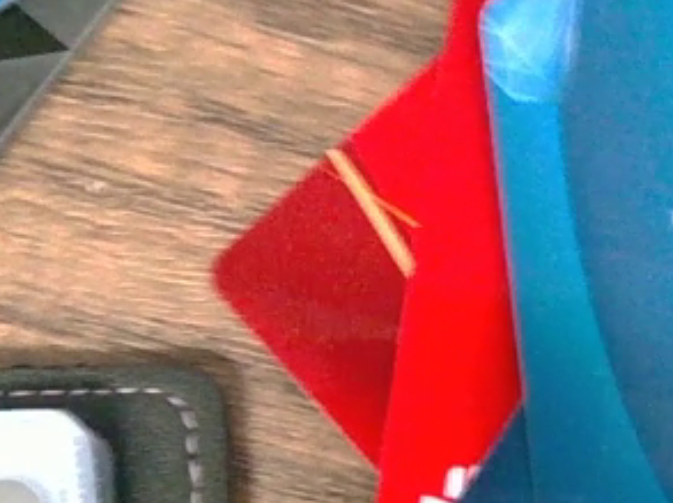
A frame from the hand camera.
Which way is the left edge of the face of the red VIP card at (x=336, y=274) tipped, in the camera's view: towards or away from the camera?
Away.
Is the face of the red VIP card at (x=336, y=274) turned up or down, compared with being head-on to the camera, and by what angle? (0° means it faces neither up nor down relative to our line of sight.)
Up by 7°.
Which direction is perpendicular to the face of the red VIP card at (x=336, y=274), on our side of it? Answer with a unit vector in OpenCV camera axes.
(-0.14, -0.14, -0.98)
